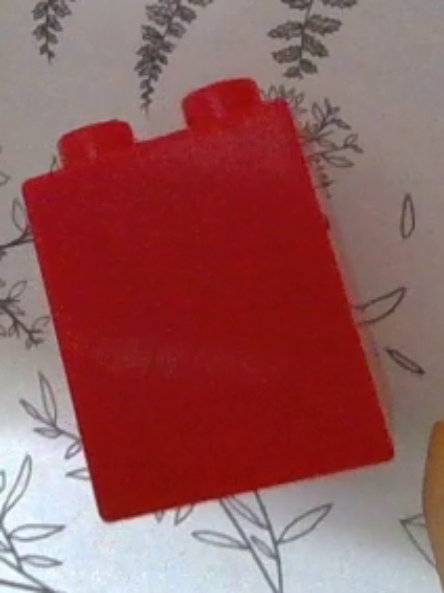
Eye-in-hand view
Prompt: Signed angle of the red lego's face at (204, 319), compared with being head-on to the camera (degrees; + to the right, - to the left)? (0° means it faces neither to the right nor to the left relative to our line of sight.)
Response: -8

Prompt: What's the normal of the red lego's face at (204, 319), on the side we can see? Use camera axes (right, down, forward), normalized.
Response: x=-0.11, y=0.04, z=-0.99

